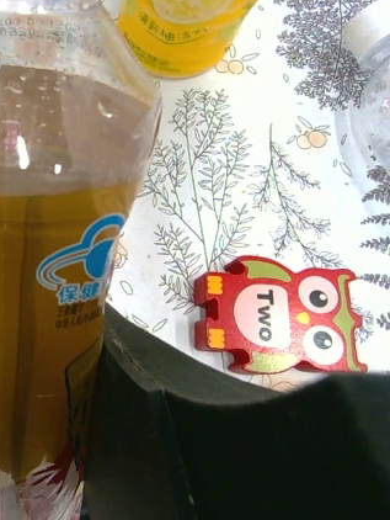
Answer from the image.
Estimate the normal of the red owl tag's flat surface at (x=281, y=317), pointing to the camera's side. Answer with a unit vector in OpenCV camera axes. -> x=0.29, y=-0.24, z=-0.92
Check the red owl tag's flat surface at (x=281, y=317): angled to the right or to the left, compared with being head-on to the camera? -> right
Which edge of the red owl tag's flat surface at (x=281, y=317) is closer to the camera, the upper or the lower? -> lower
